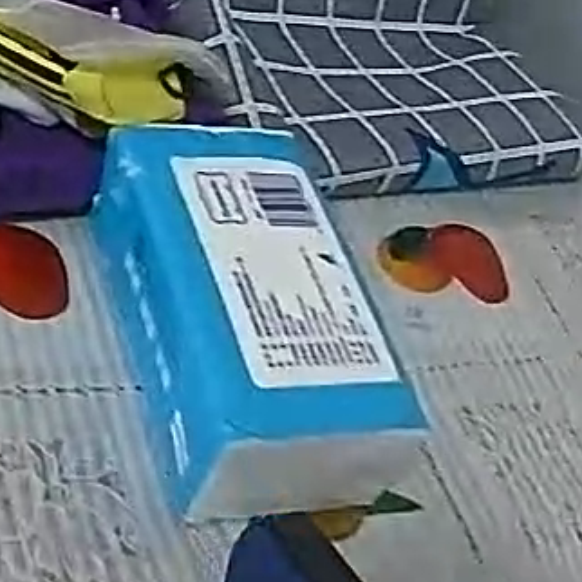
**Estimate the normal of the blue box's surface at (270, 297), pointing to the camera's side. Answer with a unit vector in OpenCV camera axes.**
(0.38, -0.65, -0.66)

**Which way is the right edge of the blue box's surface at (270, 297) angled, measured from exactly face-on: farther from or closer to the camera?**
Farther from the camera.

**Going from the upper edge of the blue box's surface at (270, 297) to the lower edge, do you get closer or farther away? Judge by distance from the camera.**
Closer.

